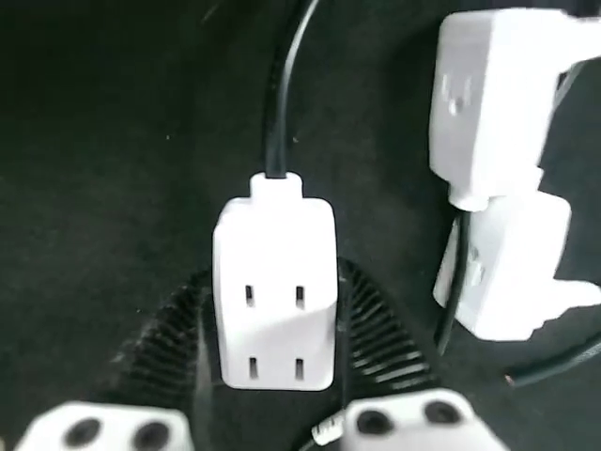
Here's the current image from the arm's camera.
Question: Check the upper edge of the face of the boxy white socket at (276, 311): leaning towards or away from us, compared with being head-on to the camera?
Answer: Towards

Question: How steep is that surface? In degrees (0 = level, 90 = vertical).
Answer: 12°

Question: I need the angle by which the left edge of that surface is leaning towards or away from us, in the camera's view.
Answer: 0°

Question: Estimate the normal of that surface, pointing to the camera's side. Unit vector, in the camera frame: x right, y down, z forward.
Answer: x=0.04, y=0.35, z=-0.94

